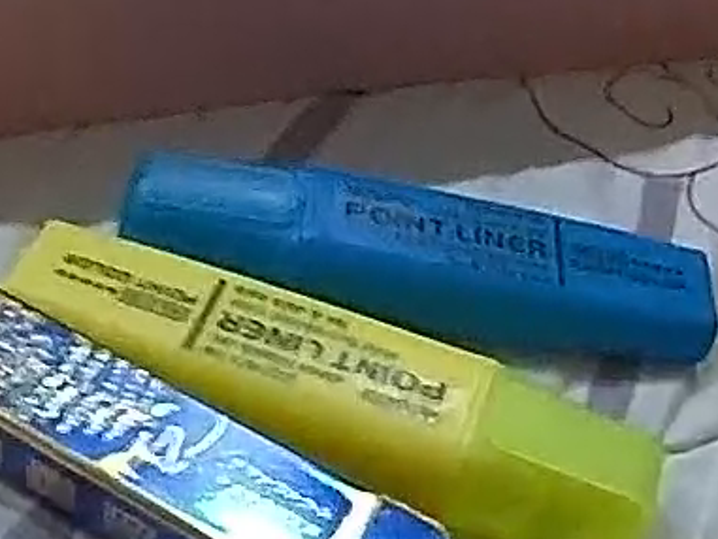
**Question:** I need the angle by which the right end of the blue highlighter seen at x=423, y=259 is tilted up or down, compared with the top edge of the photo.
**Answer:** Down by 13°.

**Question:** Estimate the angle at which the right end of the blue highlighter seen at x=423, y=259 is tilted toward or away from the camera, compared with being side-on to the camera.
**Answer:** Away from the camera by 9°.

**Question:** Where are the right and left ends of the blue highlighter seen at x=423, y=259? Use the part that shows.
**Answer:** x=717, y=328 and x=124, y=195

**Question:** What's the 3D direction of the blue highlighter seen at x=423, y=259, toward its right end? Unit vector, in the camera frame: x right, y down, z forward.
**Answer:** x=0.97, y=0.21, z=0.09

